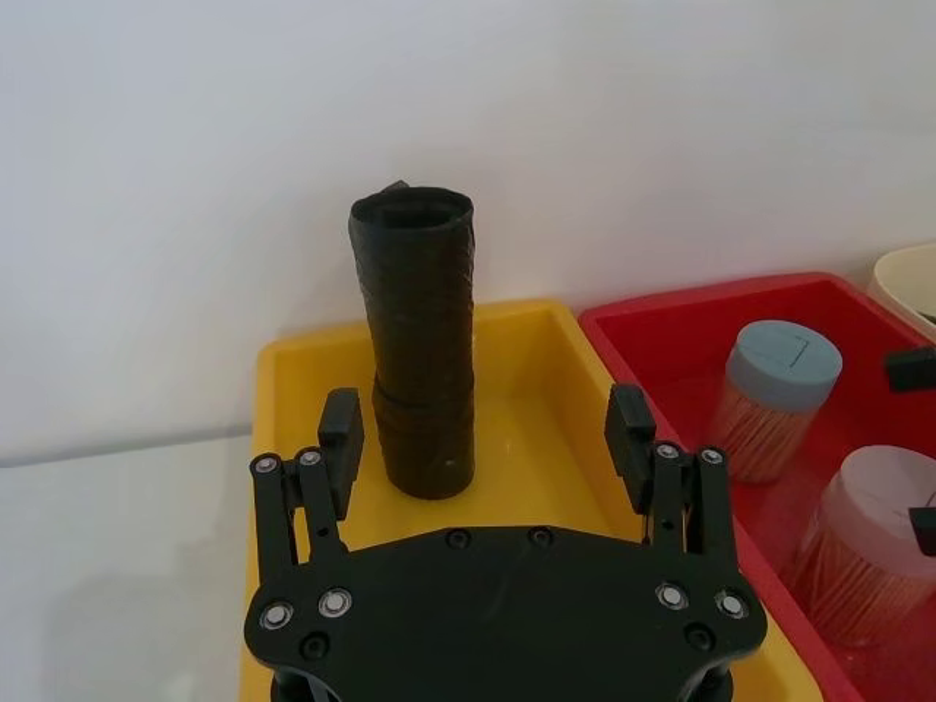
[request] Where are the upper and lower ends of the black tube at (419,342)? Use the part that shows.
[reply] (404,184) and (433,498)
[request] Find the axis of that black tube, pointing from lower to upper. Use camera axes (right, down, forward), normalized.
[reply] x=-0.02, y=-0.78, z=-0.62
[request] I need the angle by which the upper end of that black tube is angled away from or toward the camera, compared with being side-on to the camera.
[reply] 41° toward the camera.
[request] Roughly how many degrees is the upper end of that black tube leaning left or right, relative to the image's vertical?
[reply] 5° left.
